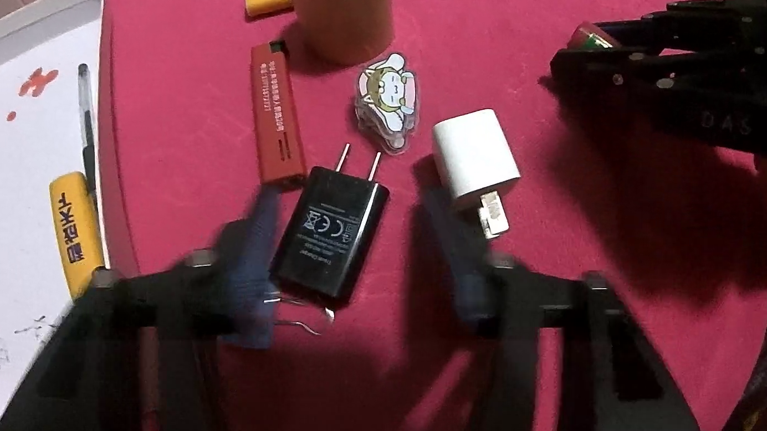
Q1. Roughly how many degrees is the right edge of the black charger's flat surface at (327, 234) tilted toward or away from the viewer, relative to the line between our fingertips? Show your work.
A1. Normal (right, down, forward): [0.01, -0.27, -0.96]
Line between the fingertips: [0.99, -0.01, 0.11]
Result: 6° toward

